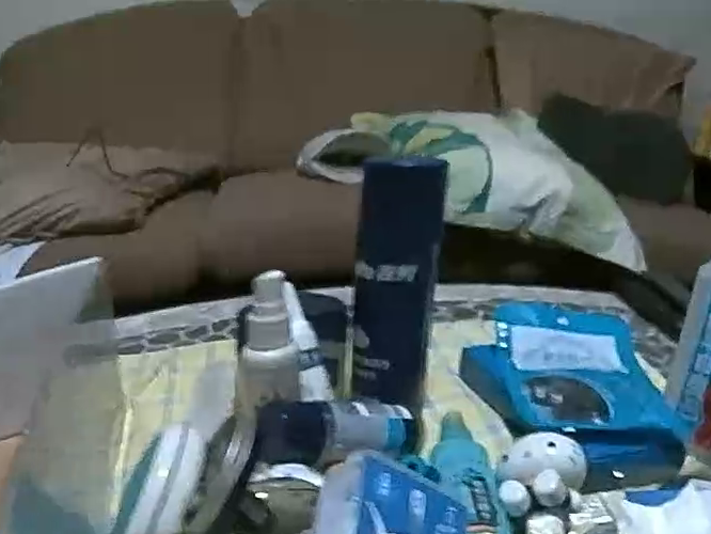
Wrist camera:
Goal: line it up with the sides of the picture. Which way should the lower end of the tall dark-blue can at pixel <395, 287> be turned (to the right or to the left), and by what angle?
Turn it 7 degrees to the right
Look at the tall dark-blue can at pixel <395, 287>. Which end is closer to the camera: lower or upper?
The upper end
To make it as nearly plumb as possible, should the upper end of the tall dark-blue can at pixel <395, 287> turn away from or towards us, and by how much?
Turn it 2 degrees towards us
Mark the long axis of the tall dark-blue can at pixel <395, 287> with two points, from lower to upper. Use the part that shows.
<383, 420> and <413, 156>
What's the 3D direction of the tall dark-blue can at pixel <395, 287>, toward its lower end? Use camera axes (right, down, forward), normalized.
(-0.05, 0.97, 0.23)
